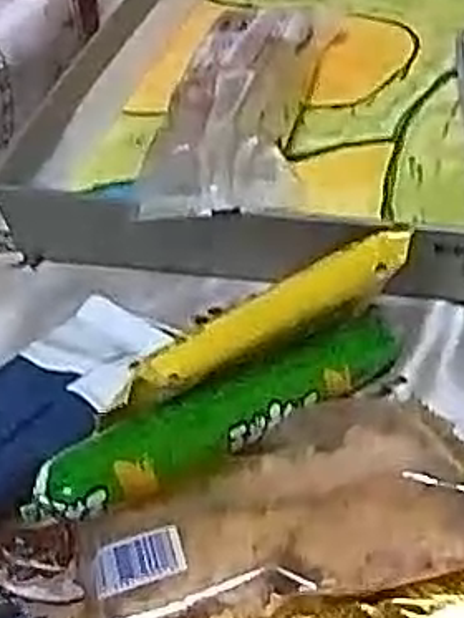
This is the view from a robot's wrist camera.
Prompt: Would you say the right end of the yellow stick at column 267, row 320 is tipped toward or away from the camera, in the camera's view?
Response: Away.

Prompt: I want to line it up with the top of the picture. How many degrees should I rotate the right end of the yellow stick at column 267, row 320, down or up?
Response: Turn it 27° down.

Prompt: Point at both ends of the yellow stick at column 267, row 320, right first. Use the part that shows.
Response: column 416, row 245 and column 119, row 395

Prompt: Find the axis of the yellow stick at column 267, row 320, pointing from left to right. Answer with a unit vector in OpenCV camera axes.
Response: x=0.87, y=-0.43, z=0.25

